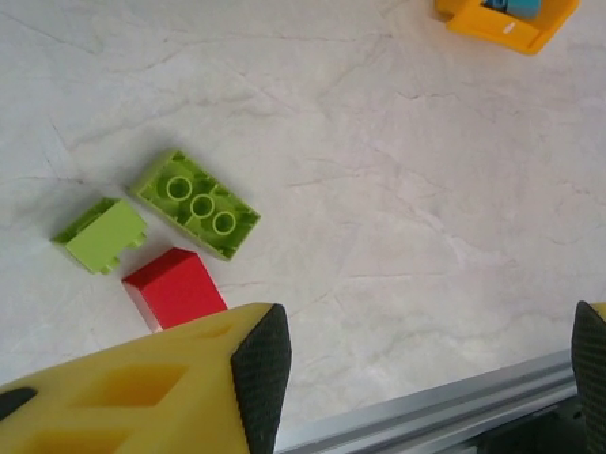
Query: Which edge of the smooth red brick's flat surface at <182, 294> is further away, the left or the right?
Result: Right
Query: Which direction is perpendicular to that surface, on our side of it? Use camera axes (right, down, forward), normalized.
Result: x=0.50, y=0.07, z=-0.86
